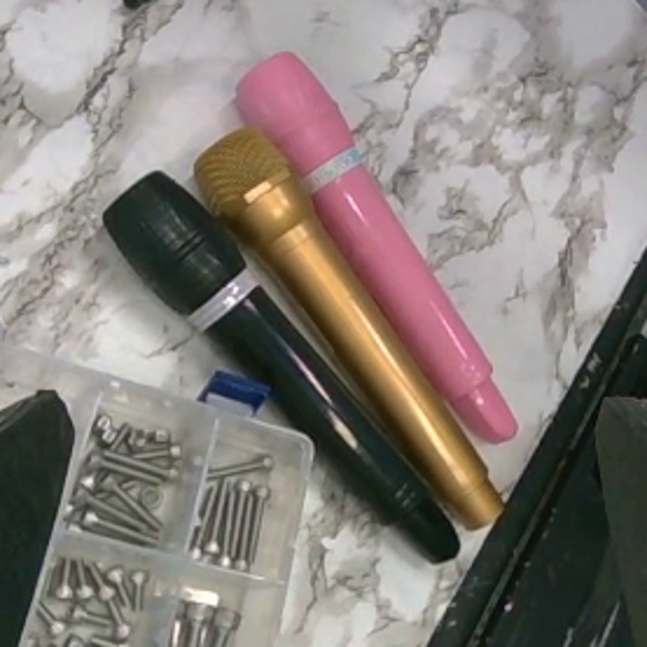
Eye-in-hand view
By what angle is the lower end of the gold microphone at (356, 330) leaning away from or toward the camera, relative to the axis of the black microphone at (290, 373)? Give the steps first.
Ends: lower (493, 519); upper (219, 141)
Axis, upper to lower (right, down, forward): (0.58, 0.80, 0.13)
Other ends: lower (454, 554); upper (125, 191)
Other axis, upper to lower: (0.65, 0.74, 0.19)
Result: 4° toward the camera.
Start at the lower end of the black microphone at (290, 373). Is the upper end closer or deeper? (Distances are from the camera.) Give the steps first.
Ends: upper (125, 191); lower (454, 554)
Axis, lower to upper (right, down, forward): (-0.65, -0.74, -0.19)
Result: Closer.
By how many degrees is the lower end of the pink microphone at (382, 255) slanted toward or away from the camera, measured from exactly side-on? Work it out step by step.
Ends: lower (503, 442); upper (259, 65)
Axis, upper to lower (right, down, forward): (0.55, 0.83, 0.10)
Result: 5° away from the camera.
